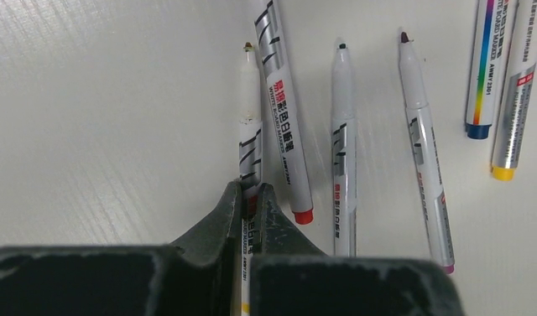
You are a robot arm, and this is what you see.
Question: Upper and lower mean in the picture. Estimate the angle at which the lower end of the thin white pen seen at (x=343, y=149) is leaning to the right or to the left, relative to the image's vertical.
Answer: to the right by 1 degree

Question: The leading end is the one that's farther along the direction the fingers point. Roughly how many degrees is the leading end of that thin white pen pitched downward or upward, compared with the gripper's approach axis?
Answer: upward by 57 degrees

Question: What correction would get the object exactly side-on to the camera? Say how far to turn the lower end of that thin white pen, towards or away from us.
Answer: turn it towards us by 19 degrees

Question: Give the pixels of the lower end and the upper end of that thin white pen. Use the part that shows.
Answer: (x=345, y=256) and (x=341, y=42)

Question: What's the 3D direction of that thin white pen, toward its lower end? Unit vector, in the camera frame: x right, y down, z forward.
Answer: [0.08, 0.95, 0.31]

